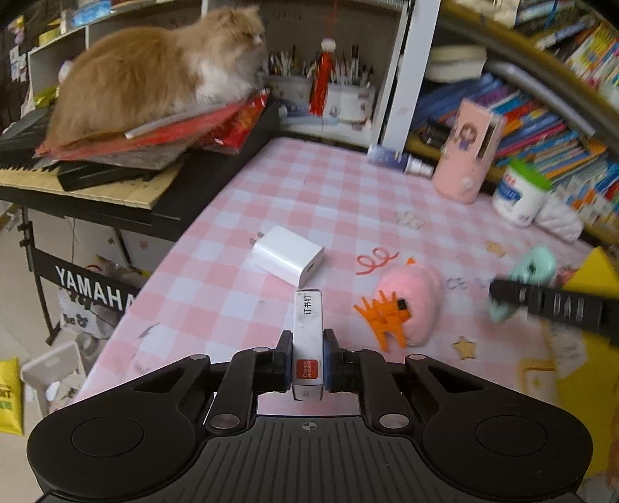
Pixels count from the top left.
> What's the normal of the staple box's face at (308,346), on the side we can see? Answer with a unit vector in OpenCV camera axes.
(0.03, -0.77, -0.64)
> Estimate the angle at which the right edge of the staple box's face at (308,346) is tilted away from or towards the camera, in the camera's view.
Away by 2°
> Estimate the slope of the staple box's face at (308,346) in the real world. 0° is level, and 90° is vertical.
7°
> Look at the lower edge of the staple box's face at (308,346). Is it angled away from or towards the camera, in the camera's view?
Towards
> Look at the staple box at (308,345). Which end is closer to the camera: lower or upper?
Lower
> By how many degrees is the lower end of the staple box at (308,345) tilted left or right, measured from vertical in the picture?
0°
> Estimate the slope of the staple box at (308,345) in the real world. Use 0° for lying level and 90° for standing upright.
3°
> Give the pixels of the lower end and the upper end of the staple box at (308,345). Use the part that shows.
(308,401) and (308,289)
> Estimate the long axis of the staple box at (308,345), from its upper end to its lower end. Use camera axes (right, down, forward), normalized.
(0.00, 0.64, -0.77)
